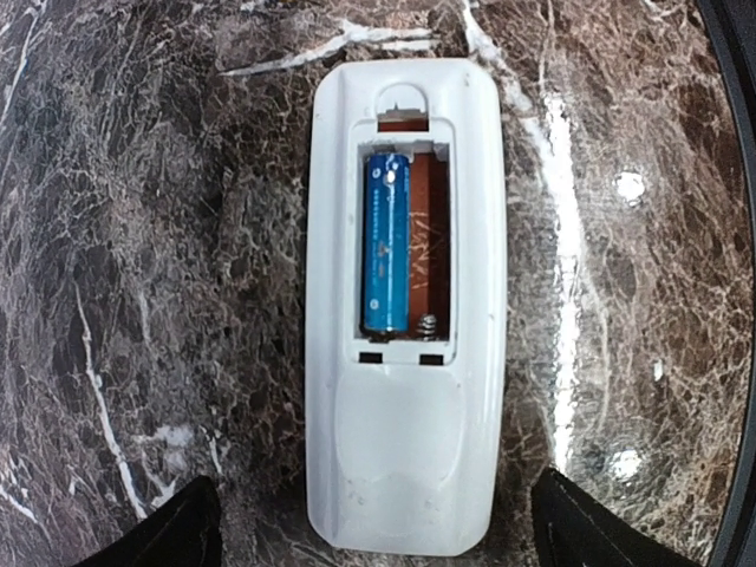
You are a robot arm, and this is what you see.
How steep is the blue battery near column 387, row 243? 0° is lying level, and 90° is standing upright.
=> 1 degree.
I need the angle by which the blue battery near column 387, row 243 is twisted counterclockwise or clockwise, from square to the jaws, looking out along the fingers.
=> 2 degrees CW.
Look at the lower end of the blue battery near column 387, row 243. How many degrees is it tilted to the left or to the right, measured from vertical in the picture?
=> 1 degree left.
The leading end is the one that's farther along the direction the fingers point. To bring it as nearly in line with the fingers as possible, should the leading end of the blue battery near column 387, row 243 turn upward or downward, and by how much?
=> Turn it 65 degrees down.
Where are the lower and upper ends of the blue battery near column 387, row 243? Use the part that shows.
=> column 386, row 333 and column 387, row 154
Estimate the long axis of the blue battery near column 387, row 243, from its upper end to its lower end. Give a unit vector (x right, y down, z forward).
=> x=-0.01, y=1.00, z=-0.02
